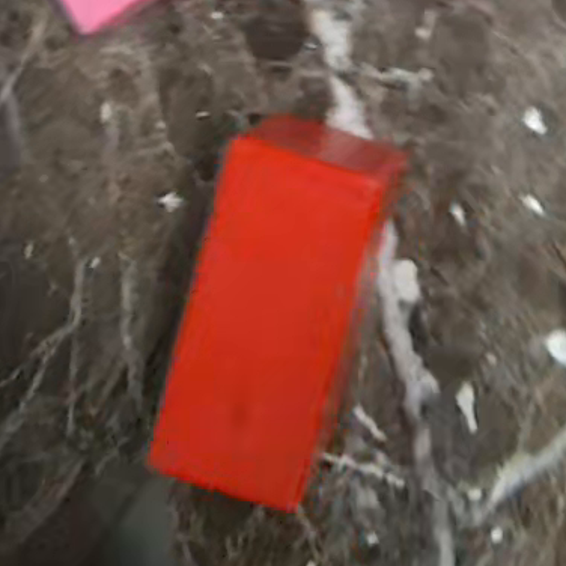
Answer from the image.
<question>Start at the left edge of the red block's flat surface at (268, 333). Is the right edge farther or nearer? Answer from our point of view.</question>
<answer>nearer</answer>
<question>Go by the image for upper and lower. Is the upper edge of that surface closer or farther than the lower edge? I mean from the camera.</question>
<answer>closer</answer>
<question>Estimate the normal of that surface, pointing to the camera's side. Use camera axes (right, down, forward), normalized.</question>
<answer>(-0.24, 0.31, -0.92)</answer>
